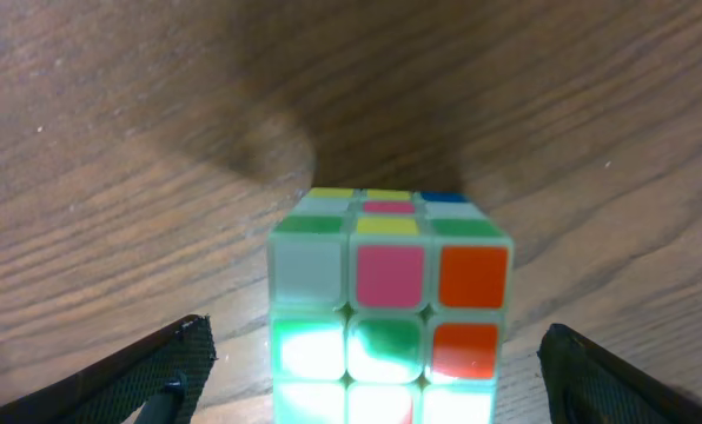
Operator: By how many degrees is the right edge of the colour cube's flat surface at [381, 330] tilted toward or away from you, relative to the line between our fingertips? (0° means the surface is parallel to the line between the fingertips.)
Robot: 1 degree toward
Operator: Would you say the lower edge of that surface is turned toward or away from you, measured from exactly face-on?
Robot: away
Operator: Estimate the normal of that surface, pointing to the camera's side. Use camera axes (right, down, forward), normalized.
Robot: [-0.07, 0.24, -0.97]
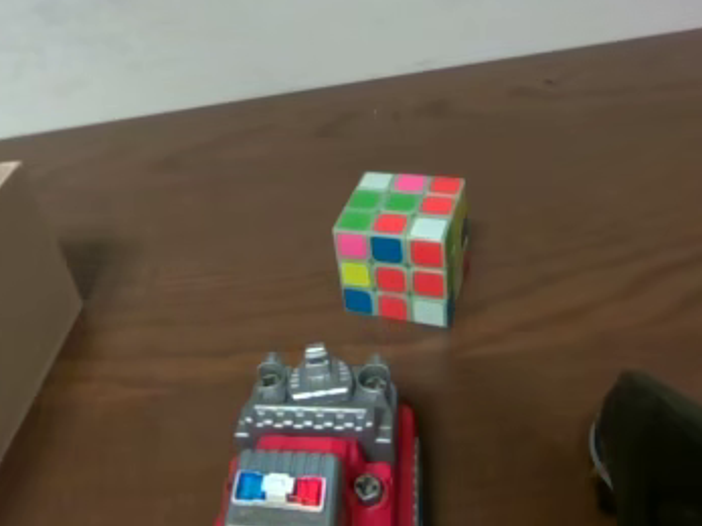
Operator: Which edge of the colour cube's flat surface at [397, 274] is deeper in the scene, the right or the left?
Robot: left
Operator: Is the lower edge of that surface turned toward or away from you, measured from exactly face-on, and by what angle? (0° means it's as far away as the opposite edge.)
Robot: 43 degrees away
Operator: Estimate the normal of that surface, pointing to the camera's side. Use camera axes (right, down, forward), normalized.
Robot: [-0.30, 0.65, -0.70]
